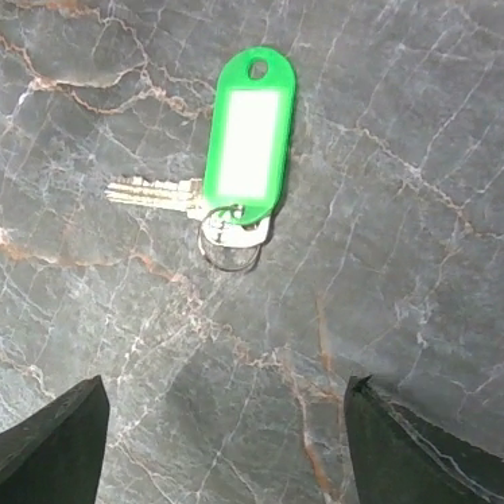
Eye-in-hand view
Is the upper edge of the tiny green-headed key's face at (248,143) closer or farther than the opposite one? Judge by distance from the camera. Farther
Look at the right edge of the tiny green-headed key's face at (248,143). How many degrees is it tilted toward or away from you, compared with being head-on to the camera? Toward by 17°
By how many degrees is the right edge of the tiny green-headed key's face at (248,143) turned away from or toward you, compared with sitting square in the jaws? Toward by 18°
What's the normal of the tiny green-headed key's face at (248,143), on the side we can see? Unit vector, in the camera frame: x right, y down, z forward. [-0.27, -0.11, -0.96]
